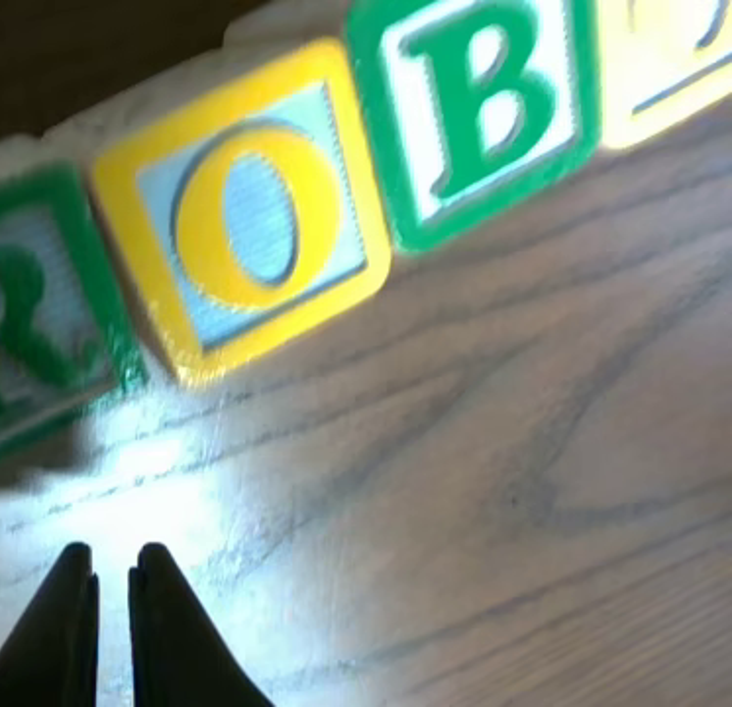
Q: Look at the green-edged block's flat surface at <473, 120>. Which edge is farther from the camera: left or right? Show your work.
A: Normal (right, down, forward): [0.57, 0.35, -0.74]
Result: the right edge
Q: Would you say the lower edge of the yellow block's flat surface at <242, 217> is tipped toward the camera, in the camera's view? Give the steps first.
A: Normal (right, down, forward): [0.55, 0.35, -0.76]
Result: nope
